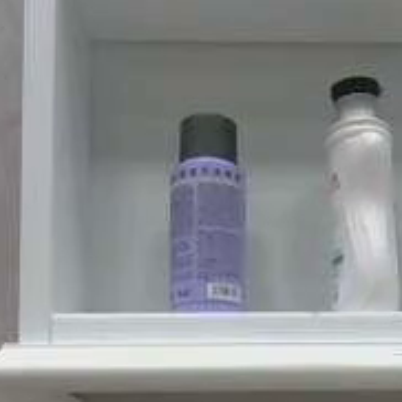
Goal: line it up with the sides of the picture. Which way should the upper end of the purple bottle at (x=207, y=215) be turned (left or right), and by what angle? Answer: Turn it left by 1 degree.
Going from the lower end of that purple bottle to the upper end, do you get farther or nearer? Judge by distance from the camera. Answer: Farther.
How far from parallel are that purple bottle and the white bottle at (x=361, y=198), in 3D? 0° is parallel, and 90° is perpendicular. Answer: 4 degrees.
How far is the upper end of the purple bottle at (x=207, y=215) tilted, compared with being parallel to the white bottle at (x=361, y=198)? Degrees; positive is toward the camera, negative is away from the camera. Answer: 0
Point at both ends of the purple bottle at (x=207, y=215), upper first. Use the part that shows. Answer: (x=208, y=114) and (x=205, y=311)
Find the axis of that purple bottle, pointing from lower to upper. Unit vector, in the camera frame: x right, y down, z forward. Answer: (0.03, -0.92, 0.40)
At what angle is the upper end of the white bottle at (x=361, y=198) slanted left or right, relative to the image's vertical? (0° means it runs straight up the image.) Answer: Left by 4 degrees.
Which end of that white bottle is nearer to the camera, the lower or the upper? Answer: Lower.
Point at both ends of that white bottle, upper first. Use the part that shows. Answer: (x=352, y=77) and (x=370, y=311)
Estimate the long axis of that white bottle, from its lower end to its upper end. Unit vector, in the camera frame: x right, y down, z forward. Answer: (-0.03, -0.92, 0.40)
